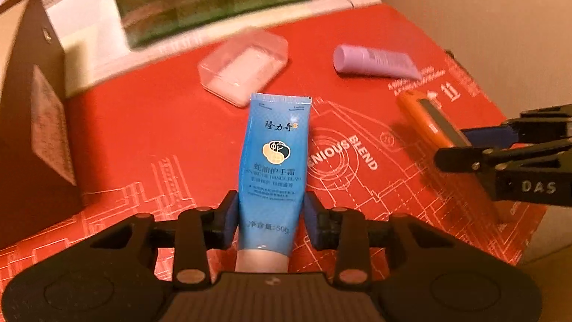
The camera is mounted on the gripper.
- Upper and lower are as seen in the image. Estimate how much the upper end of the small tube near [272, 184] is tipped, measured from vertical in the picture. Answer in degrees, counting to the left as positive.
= -5
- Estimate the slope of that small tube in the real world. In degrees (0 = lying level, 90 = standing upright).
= 2°
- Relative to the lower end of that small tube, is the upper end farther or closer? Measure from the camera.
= farther
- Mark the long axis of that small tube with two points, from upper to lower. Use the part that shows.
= [279, 94] and [264, 274]
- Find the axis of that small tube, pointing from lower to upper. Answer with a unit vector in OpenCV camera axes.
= x=0.05, y=-0.87, z=0.48
